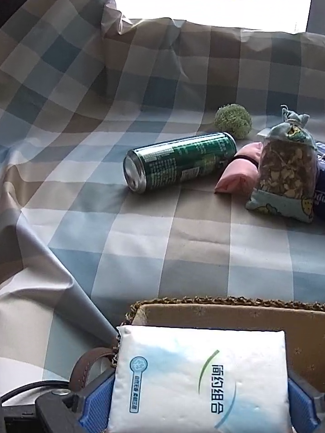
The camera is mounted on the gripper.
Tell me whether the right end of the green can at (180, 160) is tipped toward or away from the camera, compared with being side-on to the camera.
away

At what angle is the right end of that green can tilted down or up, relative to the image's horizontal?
15° up

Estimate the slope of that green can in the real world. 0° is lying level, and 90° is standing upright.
1°

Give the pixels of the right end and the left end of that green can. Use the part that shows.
(236, 146) and (124, 176)

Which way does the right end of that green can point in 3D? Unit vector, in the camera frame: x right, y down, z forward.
[0.87, -0.31, 0.39]

